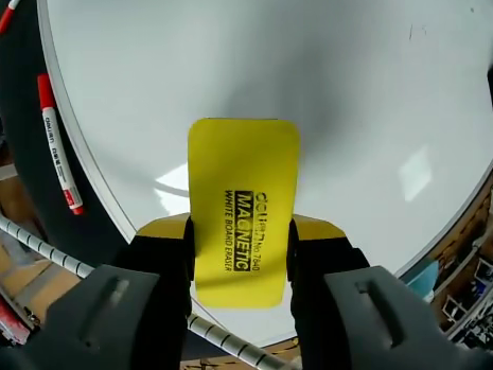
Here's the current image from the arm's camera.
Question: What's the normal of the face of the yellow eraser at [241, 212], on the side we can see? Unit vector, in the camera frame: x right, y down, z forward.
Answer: [0.04, 0.26, -0.97]

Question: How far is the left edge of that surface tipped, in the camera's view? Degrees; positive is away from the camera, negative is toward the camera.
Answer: -1

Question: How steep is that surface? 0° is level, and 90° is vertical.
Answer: 3 degrees.

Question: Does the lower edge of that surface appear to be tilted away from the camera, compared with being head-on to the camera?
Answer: Yep.

